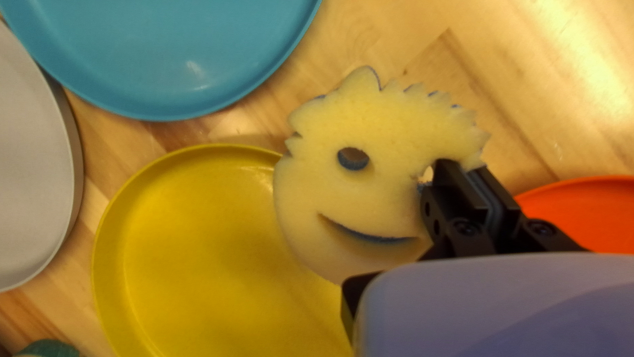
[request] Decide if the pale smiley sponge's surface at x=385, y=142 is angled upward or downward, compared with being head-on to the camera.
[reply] down
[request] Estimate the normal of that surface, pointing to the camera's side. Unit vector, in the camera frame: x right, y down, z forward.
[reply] [-0.14, 0.37, -0.92]
